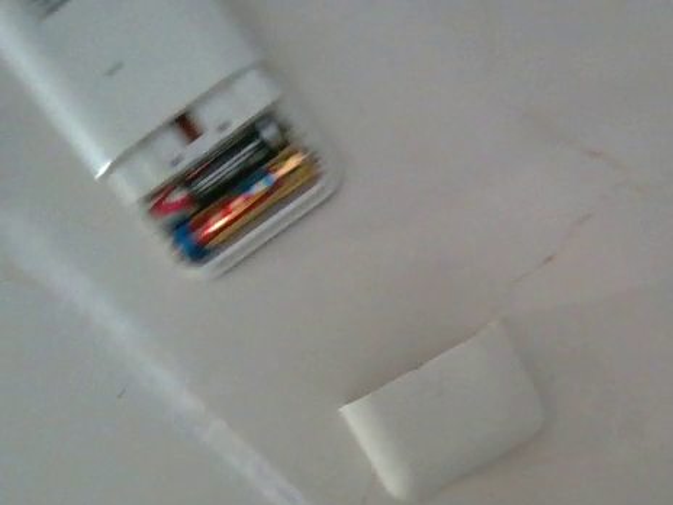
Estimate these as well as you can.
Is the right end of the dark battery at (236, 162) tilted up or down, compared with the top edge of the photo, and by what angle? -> 39 degrees up
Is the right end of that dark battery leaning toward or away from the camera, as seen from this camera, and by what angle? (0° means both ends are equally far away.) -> 5 degrees toward
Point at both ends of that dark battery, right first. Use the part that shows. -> (280, 126) and (191, 198)
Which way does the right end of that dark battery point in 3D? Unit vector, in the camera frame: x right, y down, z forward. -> x=0.77, y=-0.63, z=-0.06
